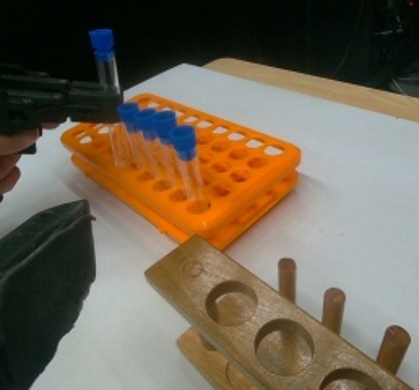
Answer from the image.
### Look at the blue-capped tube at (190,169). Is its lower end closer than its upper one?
No.

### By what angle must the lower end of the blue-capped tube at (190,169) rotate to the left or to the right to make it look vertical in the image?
Turn it left by 13°.

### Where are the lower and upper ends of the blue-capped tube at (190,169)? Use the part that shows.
(199,212) and (180,125)

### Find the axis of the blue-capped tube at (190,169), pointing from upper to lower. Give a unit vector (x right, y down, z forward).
(0.13, 0.71, 0.69)

